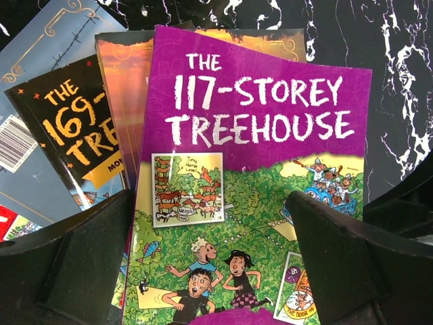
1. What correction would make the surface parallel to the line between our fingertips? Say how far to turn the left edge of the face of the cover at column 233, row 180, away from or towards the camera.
Turn it 11° away from the camera
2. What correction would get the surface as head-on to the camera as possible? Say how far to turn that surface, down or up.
Turn it 4° up
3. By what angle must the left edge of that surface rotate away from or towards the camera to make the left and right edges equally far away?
Turn it 15° away from the camera
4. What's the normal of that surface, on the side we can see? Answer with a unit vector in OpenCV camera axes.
[0.19, -0.01, -0.98]
